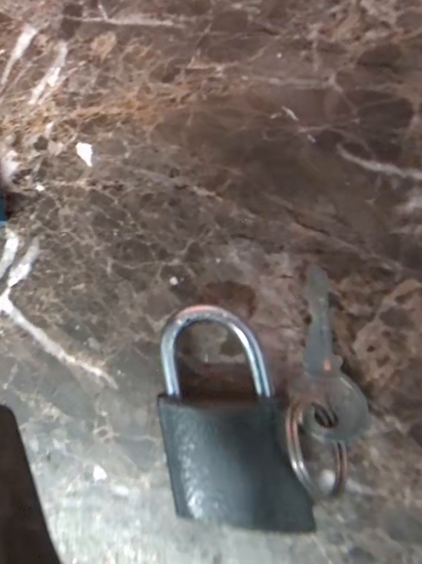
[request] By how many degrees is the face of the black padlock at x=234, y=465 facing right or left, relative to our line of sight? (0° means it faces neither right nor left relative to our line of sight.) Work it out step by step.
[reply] Normal (right, down, forward): x=-0.10, y=0.10, z=-0.99
Result: left by 6 deg
